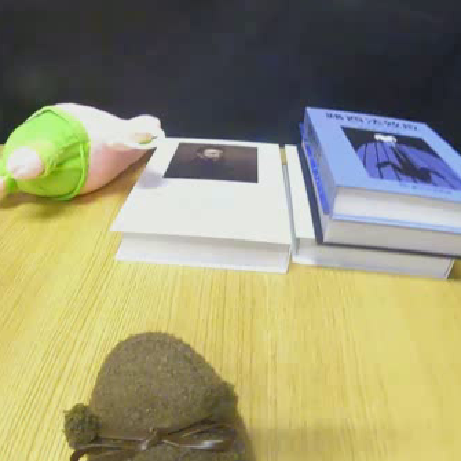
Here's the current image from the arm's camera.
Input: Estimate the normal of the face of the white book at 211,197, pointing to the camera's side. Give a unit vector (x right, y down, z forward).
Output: x=0.04, y=-0.83, z=-0.56
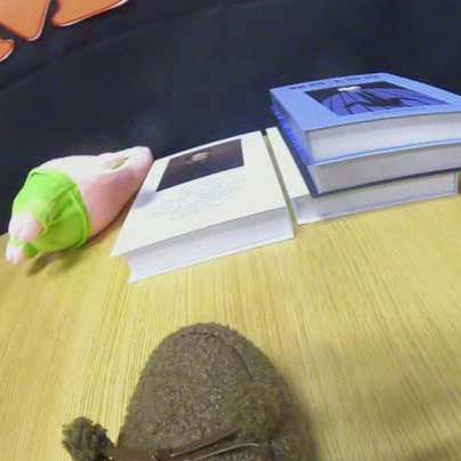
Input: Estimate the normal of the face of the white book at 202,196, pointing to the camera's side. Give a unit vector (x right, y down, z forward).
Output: x=-0.32, y=-0.79, z=-0.53
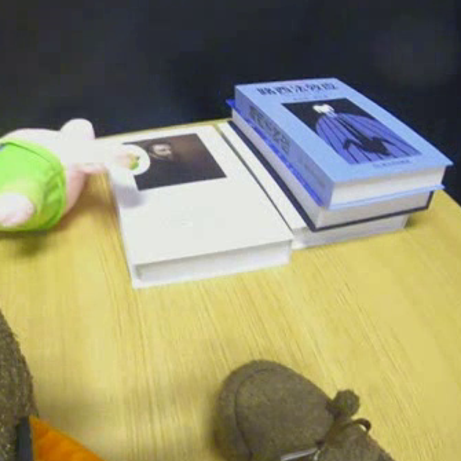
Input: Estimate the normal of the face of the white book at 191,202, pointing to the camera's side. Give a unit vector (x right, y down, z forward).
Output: x=0.07, y=-0.74, z=-0.67
